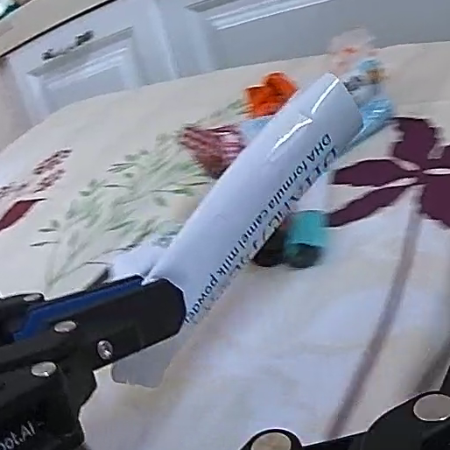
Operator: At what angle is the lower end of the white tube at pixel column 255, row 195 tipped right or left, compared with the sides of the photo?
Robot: 38 degrees left
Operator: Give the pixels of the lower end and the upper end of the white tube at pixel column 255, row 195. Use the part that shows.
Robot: column 173, row 309 and column 347, row 88
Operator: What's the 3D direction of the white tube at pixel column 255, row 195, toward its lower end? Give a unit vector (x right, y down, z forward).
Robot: (-0.64, 0.77, -0.02)
